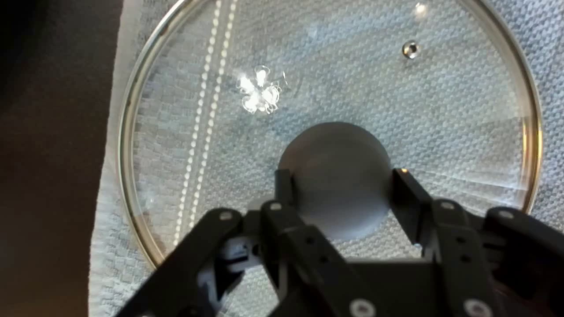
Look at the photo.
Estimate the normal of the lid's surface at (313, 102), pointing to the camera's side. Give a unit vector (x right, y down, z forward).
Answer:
(-0.03, 0.17, -0.98)
